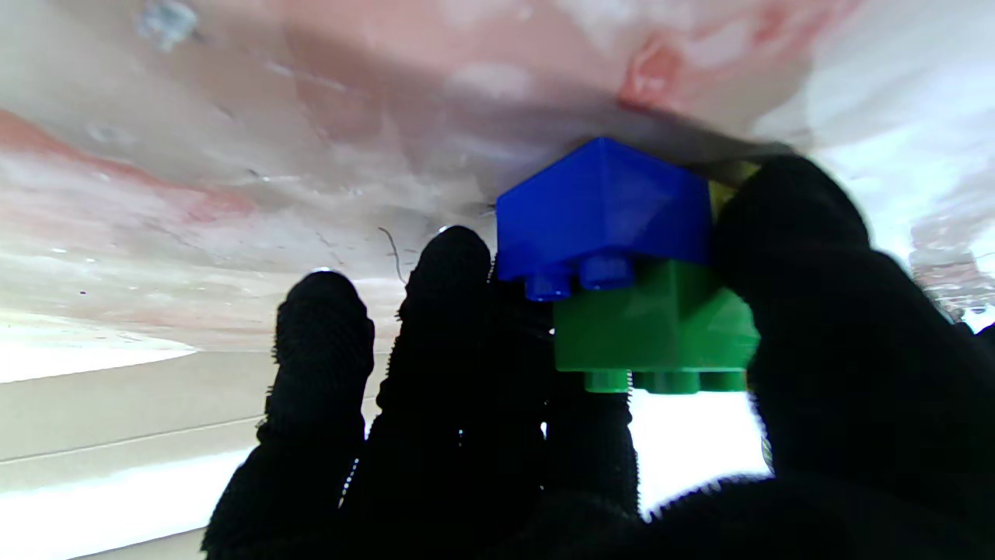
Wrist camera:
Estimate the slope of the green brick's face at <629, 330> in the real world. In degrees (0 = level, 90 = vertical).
83°
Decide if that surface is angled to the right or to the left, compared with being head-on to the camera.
left
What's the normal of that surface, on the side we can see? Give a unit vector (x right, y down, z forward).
x=-0.72, y=-0.03, z=-0.69
